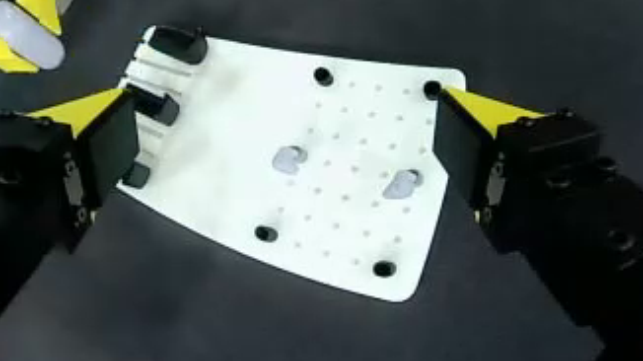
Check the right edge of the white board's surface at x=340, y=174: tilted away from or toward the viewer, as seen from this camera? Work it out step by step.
Normal (right, down, forward): (-0.31, -0.20, -0.93)
Result: toward
